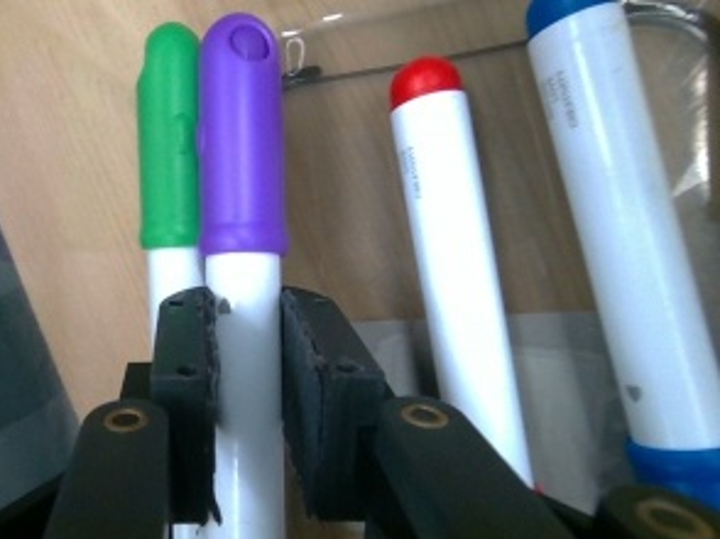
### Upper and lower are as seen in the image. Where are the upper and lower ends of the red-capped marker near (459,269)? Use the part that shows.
(414,59) and (504,487)

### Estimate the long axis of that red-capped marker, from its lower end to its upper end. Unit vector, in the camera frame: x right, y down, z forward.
[-0.19, -0.98, 0.05]

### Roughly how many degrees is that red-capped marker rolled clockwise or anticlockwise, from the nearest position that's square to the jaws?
11 degrees anticlockwise

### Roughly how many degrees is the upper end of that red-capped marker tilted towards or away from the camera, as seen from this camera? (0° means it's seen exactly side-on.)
1 degree away from the camera

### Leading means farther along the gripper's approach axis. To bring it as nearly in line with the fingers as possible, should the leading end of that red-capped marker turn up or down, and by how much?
turn it 69 degrees down

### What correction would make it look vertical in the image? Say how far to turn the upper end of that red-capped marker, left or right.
turn it 12 degrees right

